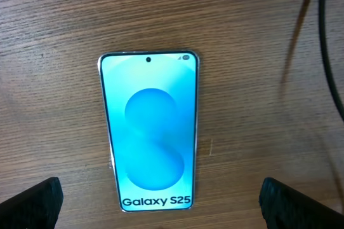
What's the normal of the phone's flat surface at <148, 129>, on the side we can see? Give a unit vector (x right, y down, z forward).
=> x=0.09, y=0.37, z=-0.93
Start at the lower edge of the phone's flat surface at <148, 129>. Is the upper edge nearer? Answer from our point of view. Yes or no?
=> yes
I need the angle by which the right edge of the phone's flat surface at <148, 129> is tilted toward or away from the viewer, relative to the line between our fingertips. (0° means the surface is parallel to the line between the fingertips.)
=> 3° away from the viewer
